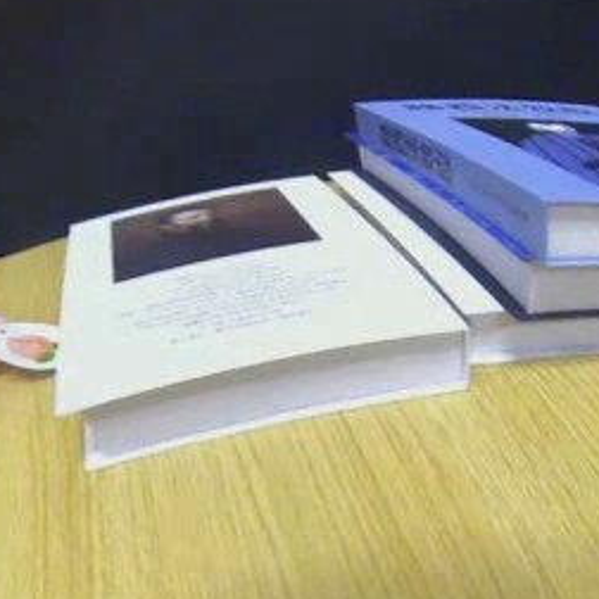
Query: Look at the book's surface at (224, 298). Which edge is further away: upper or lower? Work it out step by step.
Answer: Normal (right, down, forward): x=-0.16, y=-0.86, z=-0.48
Result: the upper edge
